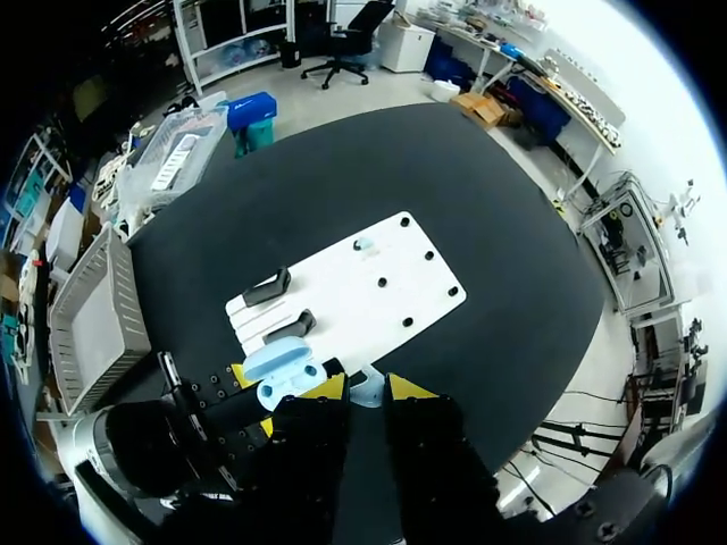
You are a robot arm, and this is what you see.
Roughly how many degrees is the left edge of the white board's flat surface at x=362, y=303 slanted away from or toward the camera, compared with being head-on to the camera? 5° toward the camera
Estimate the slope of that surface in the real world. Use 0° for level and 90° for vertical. 0°
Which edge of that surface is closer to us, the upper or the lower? The lower edge
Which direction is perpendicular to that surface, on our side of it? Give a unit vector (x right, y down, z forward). [0.09, -0.33, -0.94]
